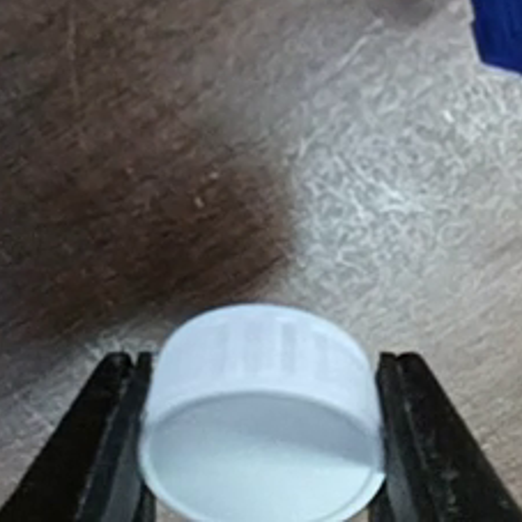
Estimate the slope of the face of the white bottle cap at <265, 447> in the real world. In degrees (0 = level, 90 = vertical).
14 degrees.

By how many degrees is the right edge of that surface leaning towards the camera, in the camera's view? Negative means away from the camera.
2

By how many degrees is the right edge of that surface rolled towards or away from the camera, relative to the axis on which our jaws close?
Towards the camera by 2 degrees.

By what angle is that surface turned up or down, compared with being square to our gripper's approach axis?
Up by 12 degrees.

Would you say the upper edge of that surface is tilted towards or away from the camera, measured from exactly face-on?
Towards the camera.

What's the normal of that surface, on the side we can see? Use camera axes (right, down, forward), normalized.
x=-0.03, y=0.53, z=-0.85

